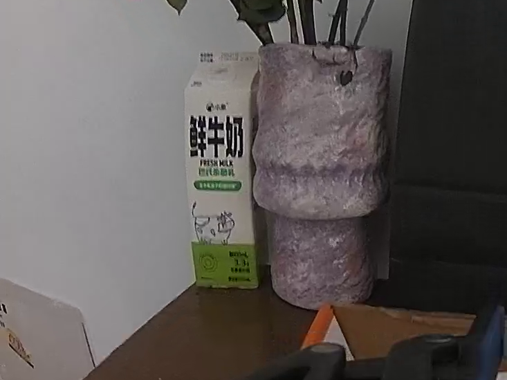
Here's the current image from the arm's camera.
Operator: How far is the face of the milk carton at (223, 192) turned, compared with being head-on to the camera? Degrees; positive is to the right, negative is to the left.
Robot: -17
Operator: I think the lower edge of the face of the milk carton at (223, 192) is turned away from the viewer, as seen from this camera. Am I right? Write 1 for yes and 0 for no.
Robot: 1
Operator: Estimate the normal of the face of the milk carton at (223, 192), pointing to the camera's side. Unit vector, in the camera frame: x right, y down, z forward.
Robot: (-0.23, 0.23, -0.95)
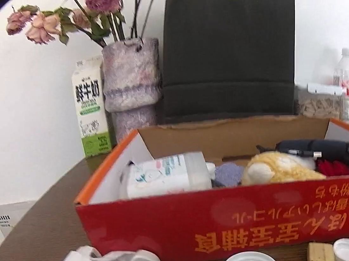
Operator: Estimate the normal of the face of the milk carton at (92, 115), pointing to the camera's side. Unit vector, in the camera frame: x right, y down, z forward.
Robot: (0.06, 0.20, -0.98)
